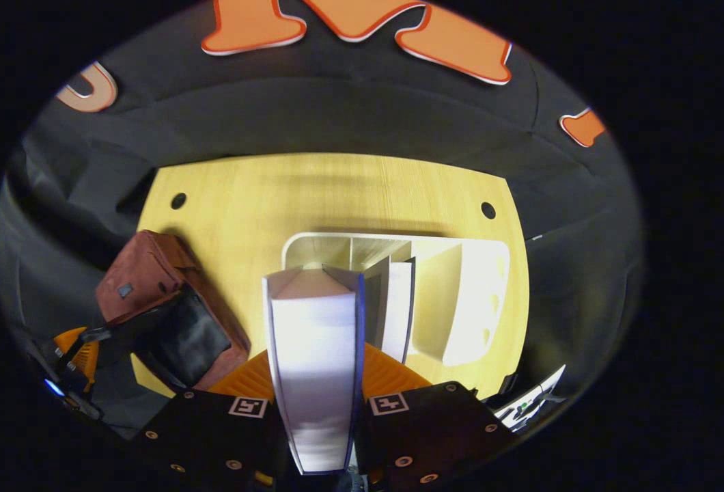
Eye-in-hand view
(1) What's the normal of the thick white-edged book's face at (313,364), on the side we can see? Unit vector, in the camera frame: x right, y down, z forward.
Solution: (0.28, -0.10, -0.96)
